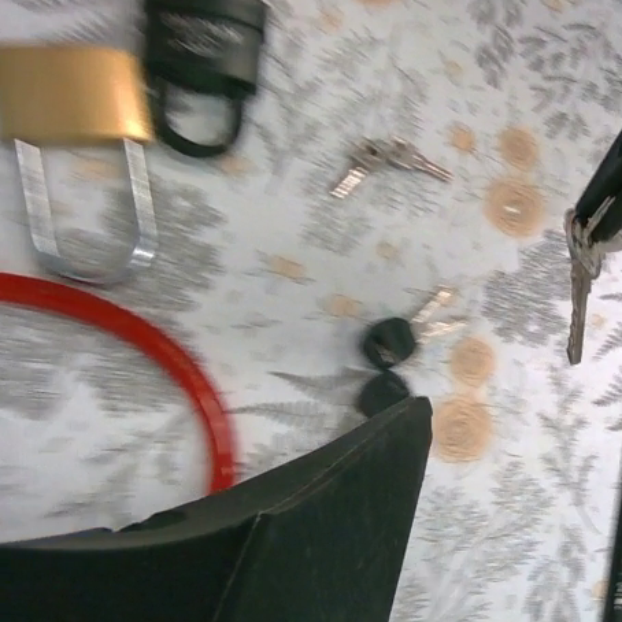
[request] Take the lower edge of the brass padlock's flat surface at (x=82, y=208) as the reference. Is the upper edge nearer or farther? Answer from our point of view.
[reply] Farther.
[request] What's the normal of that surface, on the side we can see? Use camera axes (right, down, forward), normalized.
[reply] x=0.02, y=-0.18, z=-0.98
